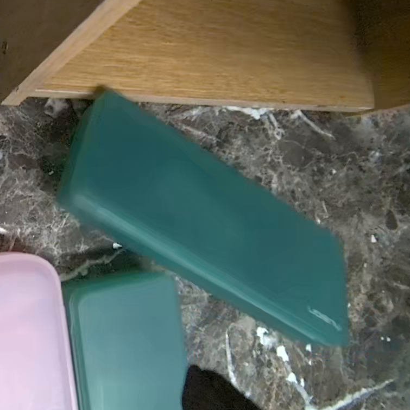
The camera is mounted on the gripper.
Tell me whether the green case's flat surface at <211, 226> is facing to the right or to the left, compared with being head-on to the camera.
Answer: Right
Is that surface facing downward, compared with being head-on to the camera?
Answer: Nope
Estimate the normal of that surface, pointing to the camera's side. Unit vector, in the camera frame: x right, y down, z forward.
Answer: x=0.74, y=-0.20, z=-0.64
